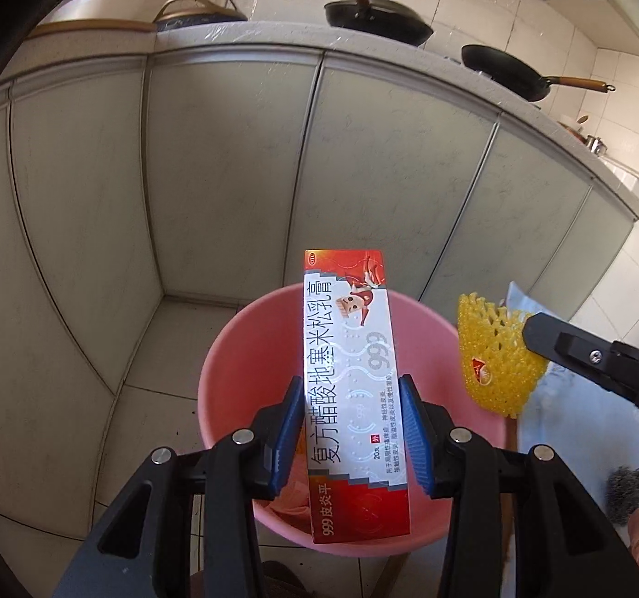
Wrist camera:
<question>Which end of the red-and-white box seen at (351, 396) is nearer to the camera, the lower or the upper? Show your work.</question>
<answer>Ends: upper (345, 247); lower (358, 541)
Axis, lower to upper (right, down, forward): x=0.01, y=-0.88, z=0.47
Result: Lower.</answer>
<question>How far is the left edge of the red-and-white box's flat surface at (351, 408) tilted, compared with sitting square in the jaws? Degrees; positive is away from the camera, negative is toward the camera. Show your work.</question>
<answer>Normal (right, down, forward): x=-0.05, y=-0.47, z=-0.88
Line between the fingertips: x=0.99, y=0.00, z=-0.11
Result: -3</answer>
